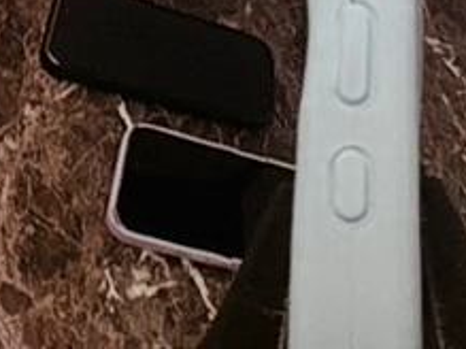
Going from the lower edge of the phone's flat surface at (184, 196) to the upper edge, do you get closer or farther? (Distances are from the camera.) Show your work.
Normal (right, down, forward): x=0.35, y=-0.47, z=-0.81
Result: Farther.

